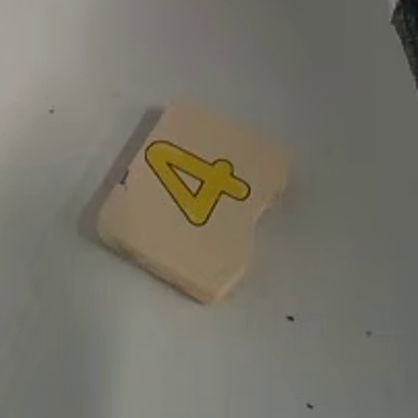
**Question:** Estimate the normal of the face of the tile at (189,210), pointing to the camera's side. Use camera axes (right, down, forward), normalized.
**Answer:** x=0.23, y=-0.45, z=-0.86

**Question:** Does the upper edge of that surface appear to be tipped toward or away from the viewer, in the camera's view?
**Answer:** away from the viewer

